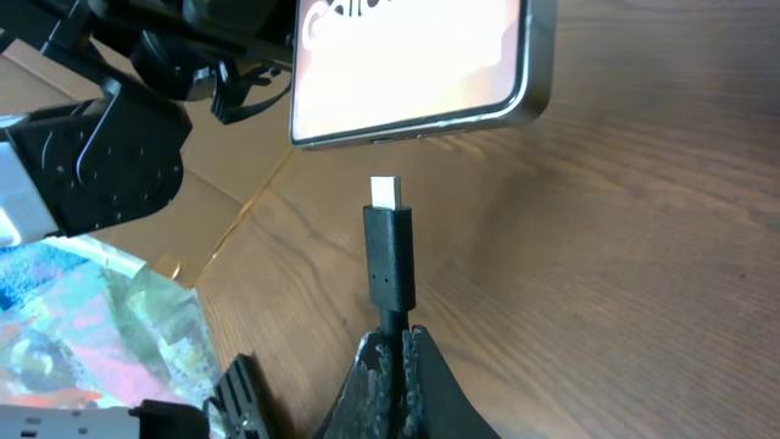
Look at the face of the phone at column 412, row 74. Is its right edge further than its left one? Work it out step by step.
Normal (right, down, forward): (-0.73, -0.03, -0.69)
Result: No

